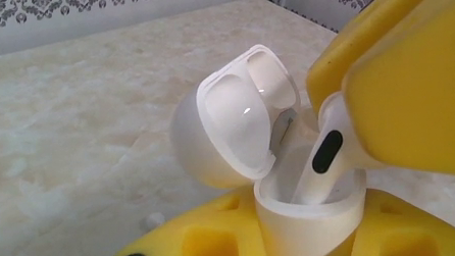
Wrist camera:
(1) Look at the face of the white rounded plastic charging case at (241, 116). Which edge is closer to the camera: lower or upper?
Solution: The lower edge.
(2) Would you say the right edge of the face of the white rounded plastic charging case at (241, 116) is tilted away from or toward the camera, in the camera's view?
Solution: Away from the camera.
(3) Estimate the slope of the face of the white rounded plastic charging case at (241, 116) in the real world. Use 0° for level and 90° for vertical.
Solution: 35°.
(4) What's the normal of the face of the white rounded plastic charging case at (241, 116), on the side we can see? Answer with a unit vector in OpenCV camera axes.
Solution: [0.53, -0.38, -0.76]
